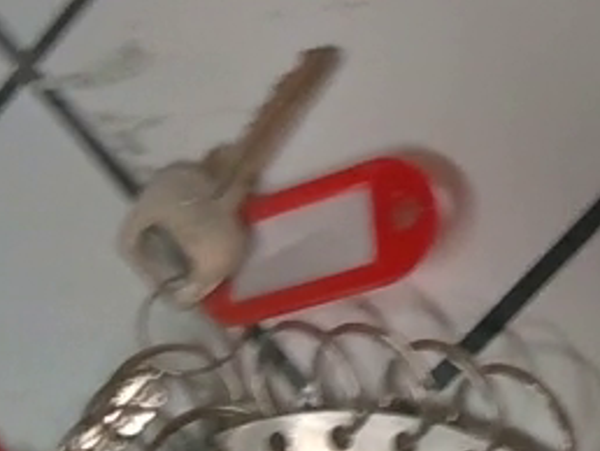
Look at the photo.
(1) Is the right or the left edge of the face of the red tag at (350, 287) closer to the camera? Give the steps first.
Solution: Normal (right, down, forward): x=-0.54, y=-0.06, z=-0.84
Result: right
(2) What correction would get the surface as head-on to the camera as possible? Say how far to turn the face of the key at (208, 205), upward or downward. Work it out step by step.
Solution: Normal (right, down, forward): x=-0.47, y=-0.02, z=-0.88
Result: turn it 3° down
